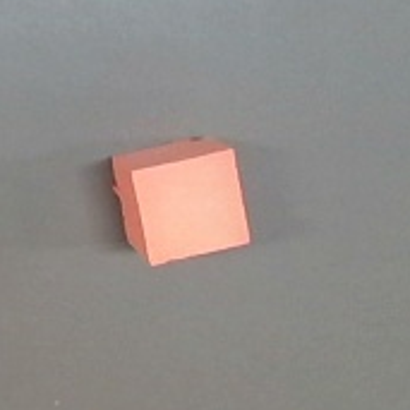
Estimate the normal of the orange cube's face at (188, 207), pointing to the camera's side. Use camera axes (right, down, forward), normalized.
x=0.28, y=0.21, z=-0.94
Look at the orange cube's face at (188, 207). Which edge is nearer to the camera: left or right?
The left edge.
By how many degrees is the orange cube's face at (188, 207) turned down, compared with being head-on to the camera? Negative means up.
12
